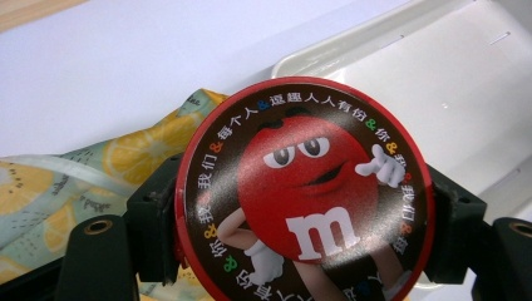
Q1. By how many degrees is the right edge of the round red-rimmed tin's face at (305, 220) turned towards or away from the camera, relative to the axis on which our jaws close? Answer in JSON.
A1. {"direction": "away", "degrees": 3}

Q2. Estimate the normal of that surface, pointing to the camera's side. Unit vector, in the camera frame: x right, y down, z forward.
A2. [0.06, -0.20, -0.98]

